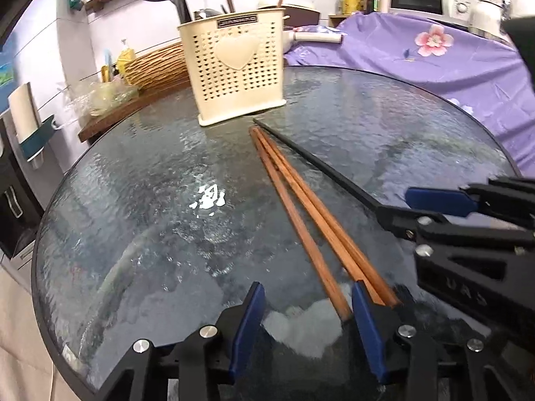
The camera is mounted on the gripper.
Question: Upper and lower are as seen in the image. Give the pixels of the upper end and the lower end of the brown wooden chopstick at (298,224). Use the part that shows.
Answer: (250,128) and (348,318)

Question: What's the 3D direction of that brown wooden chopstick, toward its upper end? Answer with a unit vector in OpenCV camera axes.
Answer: [-0.26, -0.62, 0.74]

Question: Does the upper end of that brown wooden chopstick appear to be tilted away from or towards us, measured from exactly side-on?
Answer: away

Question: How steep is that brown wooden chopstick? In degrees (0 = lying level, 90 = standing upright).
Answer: 1 degree

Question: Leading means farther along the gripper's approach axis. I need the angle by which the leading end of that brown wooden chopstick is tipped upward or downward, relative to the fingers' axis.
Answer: up by 33 degrees

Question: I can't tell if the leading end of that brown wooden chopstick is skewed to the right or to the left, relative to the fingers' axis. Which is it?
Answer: left

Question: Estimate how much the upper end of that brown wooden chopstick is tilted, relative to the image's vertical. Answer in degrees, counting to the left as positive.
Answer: 27

